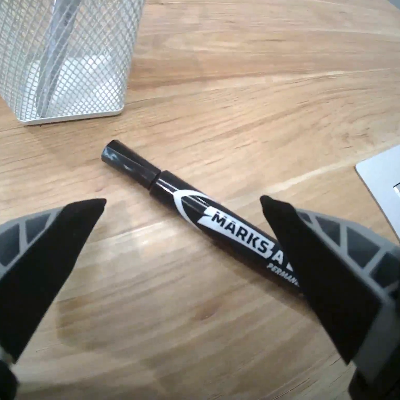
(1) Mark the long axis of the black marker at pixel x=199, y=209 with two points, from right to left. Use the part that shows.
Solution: x=306, y=276 and x=105, y=146
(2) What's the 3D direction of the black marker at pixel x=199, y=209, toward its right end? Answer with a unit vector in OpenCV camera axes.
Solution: x=0.84, y=0.53, z=-0.06
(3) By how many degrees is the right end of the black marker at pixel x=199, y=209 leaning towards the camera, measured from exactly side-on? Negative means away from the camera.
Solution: 3
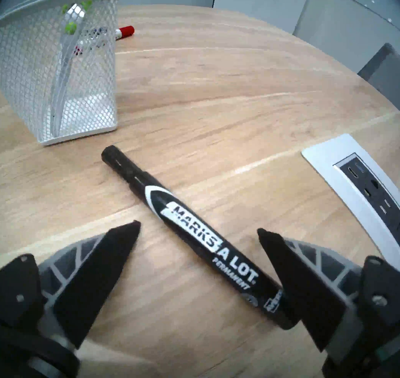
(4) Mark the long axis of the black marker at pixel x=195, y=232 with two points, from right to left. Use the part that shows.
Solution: x=299, y=320 and x=105, y=148
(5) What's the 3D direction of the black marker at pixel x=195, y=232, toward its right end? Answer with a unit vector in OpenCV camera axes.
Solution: x=0.74, y=0.59, z=-0.33
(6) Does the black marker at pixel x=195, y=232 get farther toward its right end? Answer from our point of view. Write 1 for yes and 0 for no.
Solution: 0
